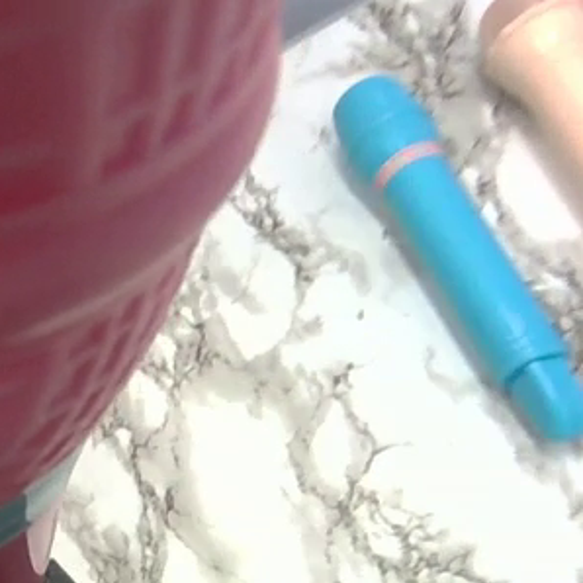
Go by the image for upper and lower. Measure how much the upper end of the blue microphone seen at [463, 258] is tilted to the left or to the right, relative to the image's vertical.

to the left by 32 degrees

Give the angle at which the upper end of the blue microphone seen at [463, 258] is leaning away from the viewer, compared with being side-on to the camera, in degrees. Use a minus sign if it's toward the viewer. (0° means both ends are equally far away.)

28

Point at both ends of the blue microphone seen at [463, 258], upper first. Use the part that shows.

[356, 83] and [574, 439]

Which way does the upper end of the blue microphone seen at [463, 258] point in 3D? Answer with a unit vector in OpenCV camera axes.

[-0.38, -0.78, 0.50]

